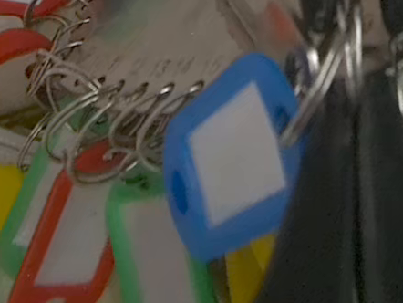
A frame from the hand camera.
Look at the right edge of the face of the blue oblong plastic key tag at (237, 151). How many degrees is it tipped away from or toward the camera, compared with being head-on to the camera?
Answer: toward by 39 deg
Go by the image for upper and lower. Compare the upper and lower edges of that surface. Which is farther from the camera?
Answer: lower
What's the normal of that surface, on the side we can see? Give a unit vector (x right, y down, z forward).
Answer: [-0.64, 0.26, -0.72]
